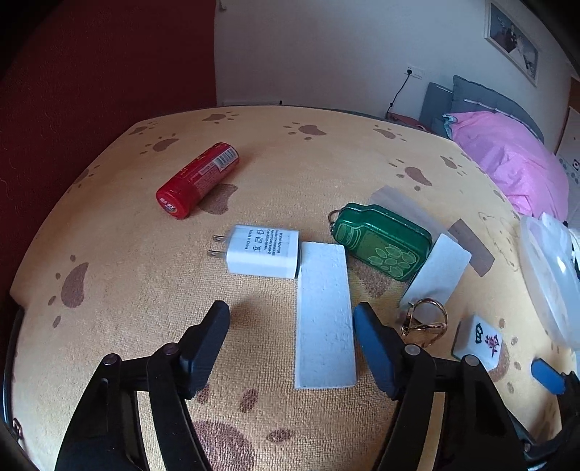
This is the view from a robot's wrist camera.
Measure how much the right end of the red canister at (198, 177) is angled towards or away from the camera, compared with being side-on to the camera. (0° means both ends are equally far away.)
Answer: Away from the camera by 38 degrees.
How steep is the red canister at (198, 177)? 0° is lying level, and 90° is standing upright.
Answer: 1 degree.
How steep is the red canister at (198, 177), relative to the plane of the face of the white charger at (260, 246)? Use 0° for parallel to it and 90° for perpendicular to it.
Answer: 0 degrees.
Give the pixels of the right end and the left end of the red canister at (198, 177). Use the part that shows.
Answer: (233, 147) and (165, 210)
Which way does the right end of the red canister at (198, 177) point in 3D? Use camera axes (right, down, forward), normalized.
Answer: (0.35, -0.70, 0.62)
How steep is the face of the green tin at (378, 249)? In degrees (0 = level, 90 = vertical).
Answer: 84 degrees.
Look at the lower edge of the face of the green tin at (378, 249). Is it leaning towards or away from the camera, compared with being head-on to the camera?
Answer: Away from the camera.
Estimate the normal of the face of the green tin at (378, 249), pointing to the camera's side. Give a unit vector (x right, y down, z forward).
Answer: (-0.55, 0.67, -0.50)
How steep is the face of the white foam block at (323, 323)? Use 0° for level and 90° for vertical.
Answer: 1 degree.
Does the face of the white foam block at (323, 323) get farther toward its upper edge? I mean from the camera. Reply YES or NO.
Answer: YES
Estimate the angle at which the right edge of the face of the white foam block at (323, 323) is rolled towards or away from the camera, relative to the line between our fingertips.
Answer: Away from the camera by 2 degrees.
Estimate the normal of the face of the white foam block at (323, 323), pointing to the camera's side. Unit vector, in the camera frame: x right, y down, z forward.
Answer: (0.05, -0.66, -0.75)
